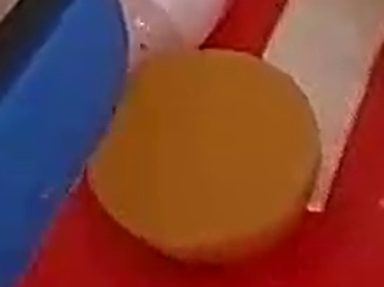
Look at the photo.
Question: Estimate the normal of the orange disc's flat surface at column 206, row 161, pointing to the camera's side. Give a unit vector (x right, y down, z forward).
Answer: (-0.23, -0.50, -0.84)

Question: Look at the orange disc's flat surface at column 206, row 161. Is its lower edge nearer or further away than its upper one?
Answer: Nearer

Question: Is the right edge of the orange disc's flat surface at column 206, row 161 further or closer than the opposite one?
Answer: Closer

